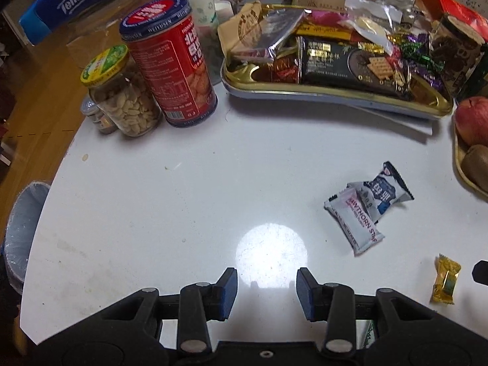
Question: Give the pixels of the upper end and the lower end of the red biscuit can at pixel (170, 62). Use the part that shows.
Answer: (146, 3) and (197, 123)

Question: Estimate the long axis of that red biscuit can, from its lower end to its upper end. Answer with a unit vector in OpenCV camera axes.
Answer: [-0.14, -0.44, -0.89]

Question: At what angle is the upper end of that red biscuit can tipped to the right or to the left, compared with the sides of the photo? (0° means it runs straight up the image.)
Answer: to the left by 23 deg

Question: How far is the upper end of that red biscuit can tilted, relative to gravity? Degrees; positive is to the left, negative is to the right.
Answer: 0

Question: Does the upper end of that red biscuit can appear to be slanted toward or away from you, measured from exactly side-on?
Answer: toward me

